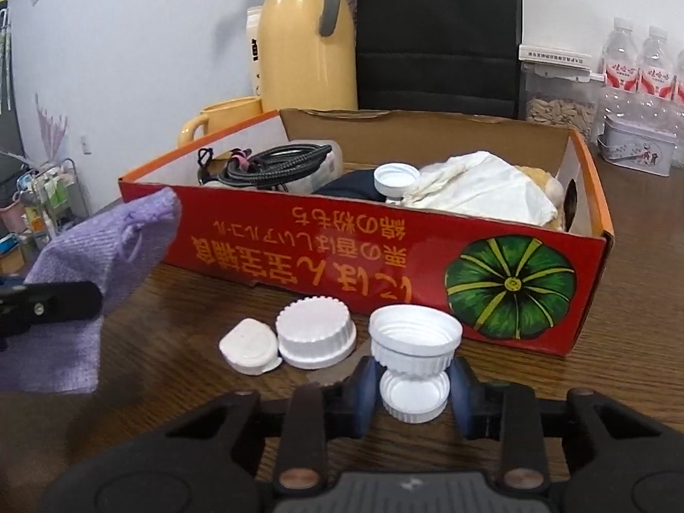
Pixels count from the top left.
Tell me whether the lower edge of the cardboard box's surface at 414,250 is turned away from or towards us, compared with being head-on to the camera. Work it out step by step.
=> Normal (right, down, forward): (-0.45, 0.54, -0.72)
Result: Away.
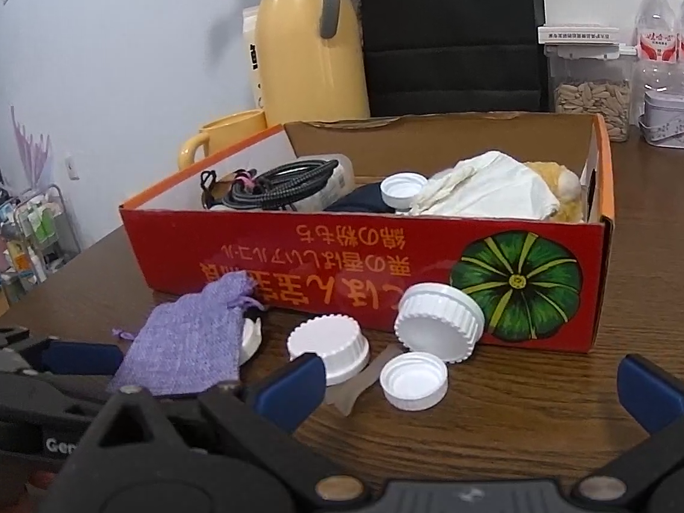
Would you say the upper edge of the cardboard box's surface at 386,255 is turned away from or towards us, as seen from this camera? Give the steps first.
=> Normal (right, down, forward): (-0.46, 0.52, -0.72)
Result: Towards.
